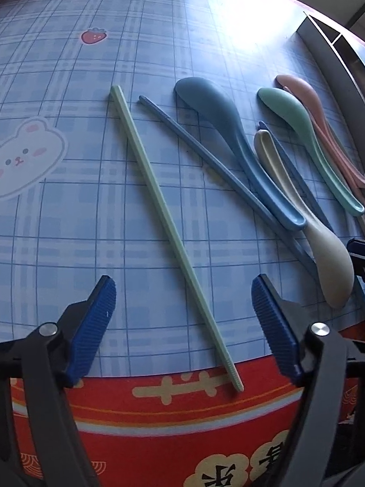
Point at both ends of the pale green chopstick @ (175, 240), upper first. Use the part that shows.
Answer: (114, 85) and (240, 391)
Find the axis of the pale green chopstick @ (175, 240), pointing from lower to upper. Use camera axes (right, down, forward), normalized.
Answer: x=-0.38, y=-0.92, z=0.07
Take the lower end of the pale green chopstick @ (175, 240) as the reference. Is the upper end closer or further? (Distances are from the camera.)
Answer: further
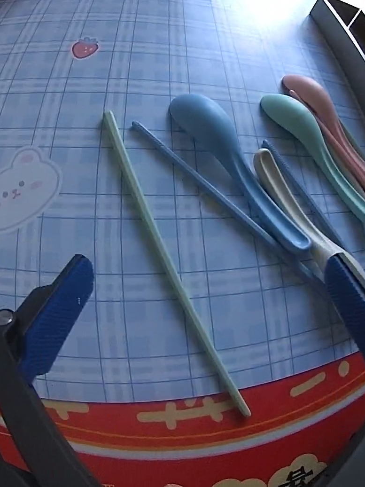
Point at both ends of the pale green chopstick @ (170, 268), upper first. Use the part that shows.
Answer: (106, 111) and (248, 416)
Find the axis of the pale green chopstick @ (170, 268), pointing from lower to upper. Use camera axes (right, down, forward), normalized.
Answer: x=-0.41, y=-0.90, z=0.13
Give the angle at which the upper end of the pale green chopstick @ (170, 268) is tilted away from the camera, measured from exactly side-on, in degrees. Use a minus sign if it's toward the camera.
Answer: 5
